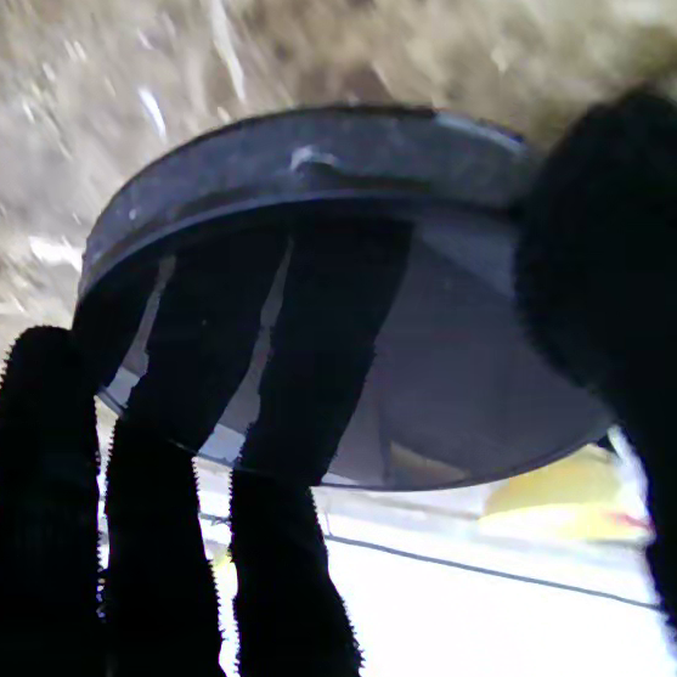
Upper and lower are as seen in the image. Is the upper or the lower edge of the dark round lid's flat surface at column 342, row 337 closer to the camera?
Upper.
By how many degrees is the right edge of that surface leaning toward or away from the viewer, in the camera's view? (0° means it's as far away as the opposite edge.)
0°.
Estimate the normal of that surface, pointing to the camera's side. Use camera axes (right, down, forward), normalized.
(-0.01, 0.74, -0.68)
